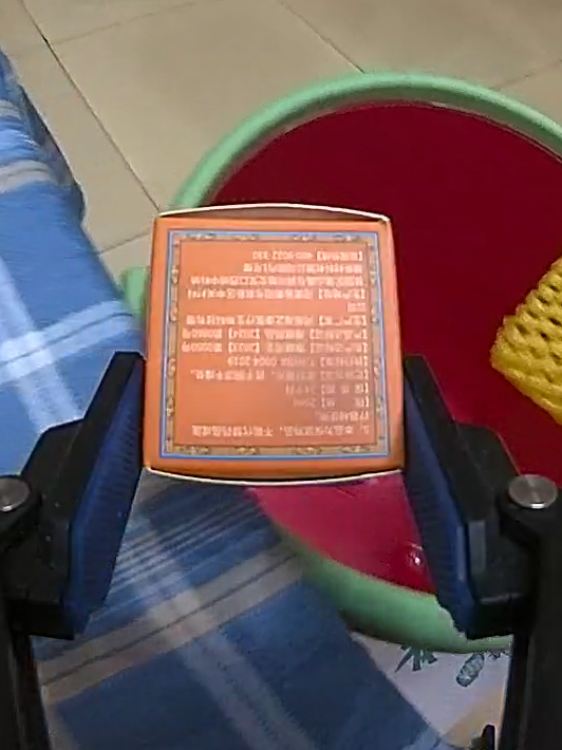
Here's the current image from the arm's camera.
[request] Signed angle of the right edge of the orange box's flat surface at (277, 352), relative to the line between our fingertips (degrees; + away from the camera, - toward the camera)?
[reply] 4
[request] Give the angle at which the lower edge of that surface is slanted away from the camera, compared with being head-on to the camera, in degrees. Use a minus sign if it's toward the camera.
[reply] -11
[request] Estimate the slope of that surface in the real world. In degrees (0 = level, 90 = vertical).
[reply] 16 degrees
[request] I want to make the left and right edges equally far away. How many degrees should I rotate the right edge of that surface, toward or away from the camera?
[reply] turn it 5 degrees toward the camera
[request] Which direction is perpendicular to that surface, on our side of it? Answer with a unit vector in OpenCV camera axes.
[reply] x=0.09, y=-0.16, z=-0.98
